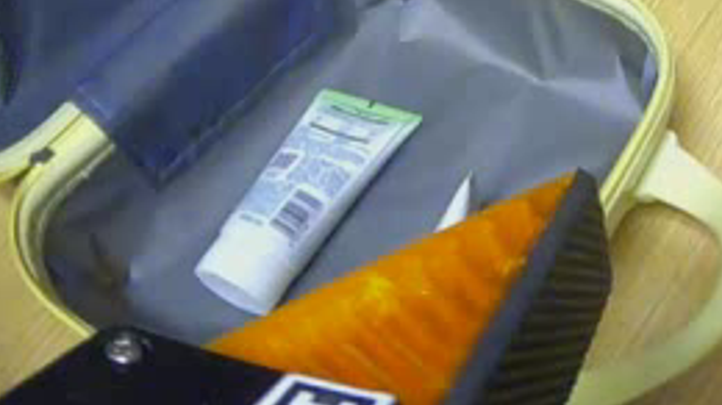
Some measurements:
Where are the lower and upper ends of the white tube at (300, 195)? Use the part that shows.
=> (226, 300) and (380, 89)
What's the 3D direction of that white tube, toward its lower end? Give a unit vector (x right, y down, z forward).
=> x=-0.47, y=0.76, z=-0.45
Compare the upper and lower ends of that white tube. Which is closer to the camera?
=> The lower end
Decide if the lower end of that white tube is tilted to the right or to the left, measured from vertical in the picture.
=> To the left
